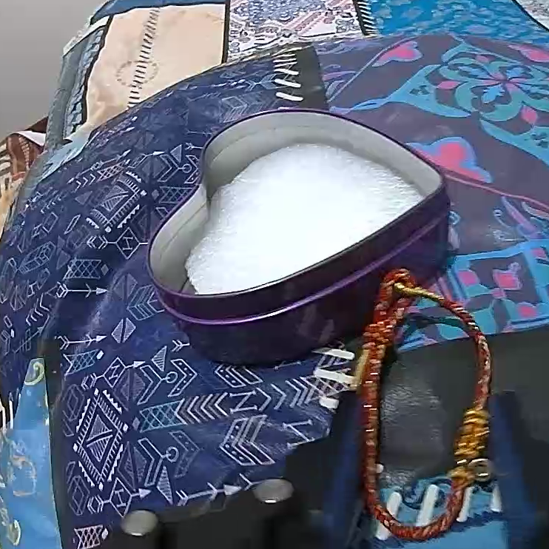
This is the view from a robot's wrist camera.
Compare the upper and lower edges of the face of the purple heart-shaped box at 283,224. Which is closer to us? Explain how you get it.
Normal (right, down, forward): (-0.38, -0.67, -0.64)
Result: the lower edge
